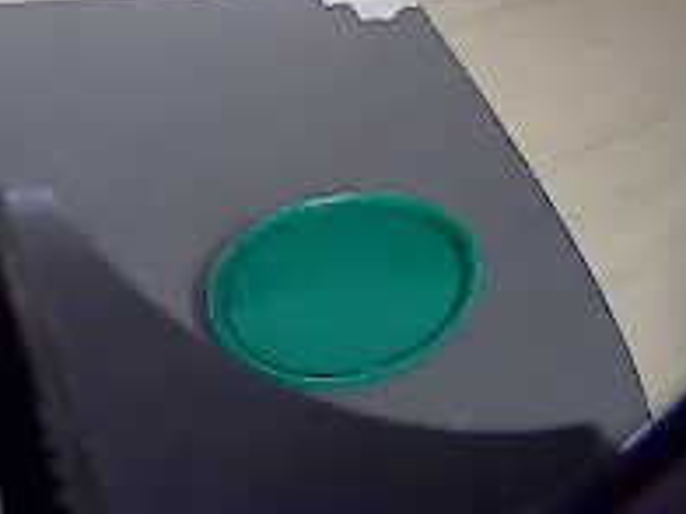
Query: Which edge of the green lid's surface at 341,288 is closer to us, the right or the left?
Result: Left.
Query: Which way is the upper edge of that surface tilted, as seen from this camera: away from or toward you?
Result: Away.
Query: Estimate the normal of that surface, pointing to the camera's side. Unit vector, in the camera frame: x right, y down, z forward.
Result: (0.17, -0.62, -0.76)
